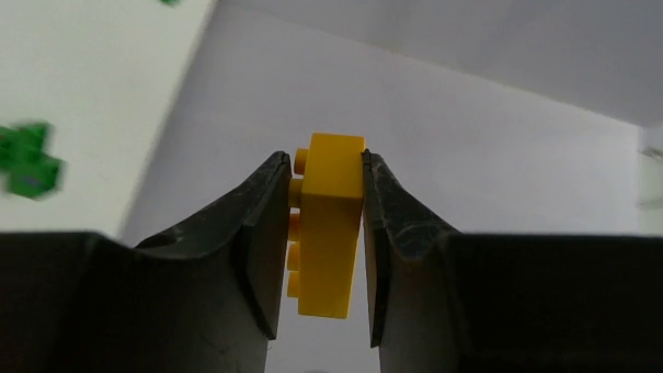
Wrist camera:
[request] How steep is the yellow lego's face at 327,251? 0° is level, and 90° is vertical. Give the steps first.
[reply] Normal (right, down, forward): [-0.05, 0.61, -0.79]
Up: [0.96, 0.27, 0.04]
Result: 85°
